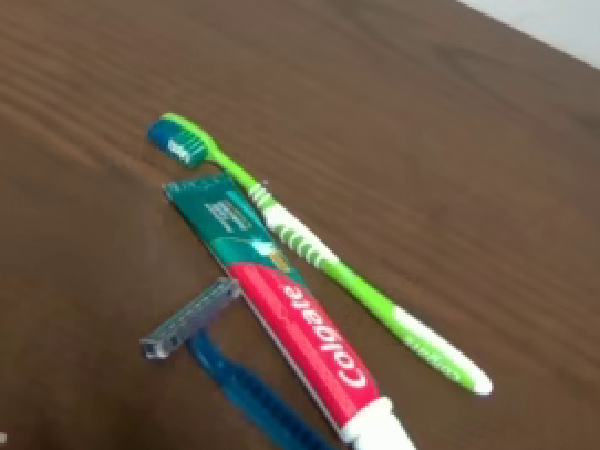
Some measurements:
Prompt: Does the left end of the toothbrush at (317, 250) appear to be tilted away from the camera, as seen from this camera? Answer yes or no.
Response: Yes

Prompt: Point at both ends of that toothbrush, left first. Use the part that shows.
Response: (162, 114) and (485, 397)

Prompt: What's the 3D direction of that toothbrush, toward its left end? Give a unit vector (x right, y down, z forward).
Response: (-0.74, -0.64, 0.20)

